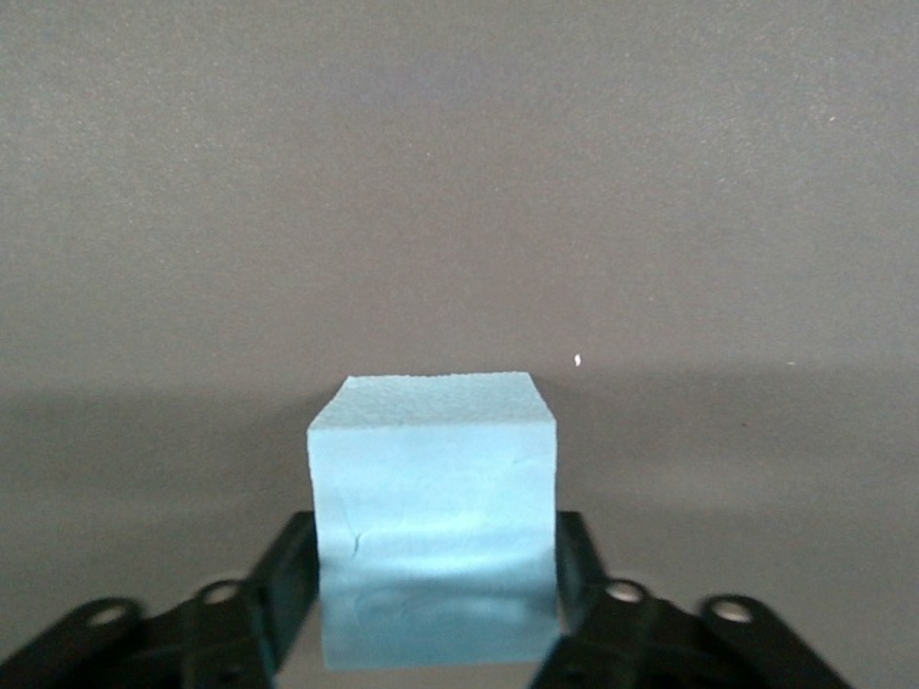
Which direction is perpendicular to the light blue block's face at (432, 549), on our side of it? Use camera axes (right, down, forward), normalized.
[0.02, 0.12, -0.99]

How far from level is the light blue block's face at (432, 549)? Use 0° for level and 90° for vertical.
2°

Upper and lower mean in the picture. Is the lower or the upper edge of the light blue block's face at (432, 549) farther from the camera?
lower

